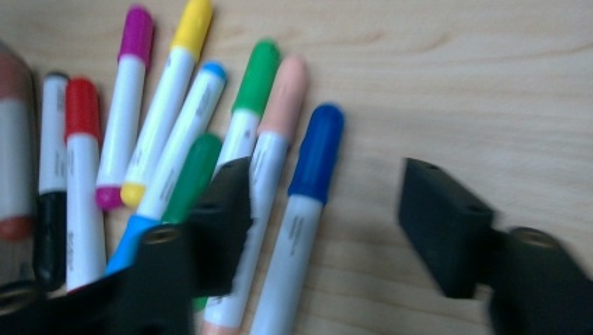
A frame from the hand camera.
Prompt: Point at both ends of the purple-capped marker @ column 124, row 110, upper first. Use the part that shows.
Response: column 144, row 6 and column 106, row 210

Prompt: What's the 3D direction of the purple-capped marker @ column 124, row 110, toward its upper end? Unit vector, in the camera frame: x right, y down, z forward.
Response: [-0.06, -0.92, 0.38]

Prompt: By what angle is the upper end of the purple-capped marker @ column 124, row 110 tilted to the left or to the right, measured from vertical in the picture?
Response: 11 degrees right

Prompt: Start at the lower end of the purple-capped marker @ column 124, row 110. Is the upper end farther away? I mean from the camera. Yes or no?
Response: yes

